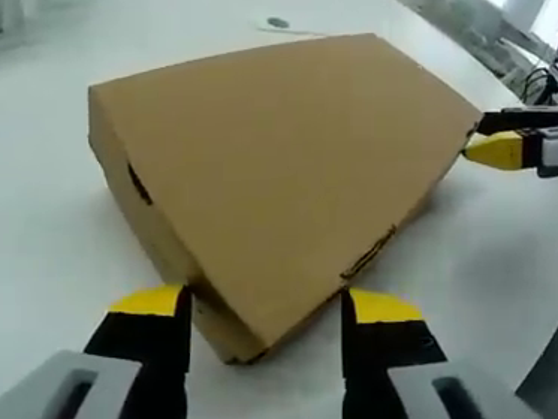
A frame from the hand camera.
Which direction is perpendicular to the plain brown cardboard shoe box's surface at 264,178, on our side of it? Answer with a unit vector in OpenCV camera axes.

x=0.28, y=-0.51, z=-0.81

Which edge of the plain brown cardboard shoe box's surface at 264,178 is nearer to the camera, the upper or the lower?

Lower.

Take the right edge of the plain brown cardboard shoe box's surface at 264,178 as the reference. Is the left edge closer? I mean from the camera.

Yes.

